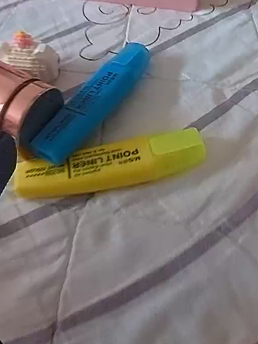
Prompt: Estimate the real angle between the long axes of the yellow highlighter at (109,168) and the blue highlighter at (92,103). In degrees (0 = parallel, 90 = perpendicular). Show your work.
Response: Ends: right (204,144); left (13,184)
Axis, left to right (right, down, forward): (0.97, -0.23, 0.02)
Other ends: upper (146,47); lower (39,159)
Other axis, lower to upper: (0.52, -0.74, 0.42)
Result: 46°

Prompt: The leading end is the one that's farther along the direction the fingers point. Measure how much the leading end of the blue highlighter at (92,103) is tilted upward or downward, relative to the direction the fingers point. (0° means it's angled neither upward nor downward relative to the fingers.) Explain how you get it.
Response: Ends: upper (146,47); lower (39,159)
Axis, lower to upper (right, down, forward): (0.52, -0.74, 0.42)
Fingers: (0.04, -0.62, 0.79)
Result: Upward by 21°

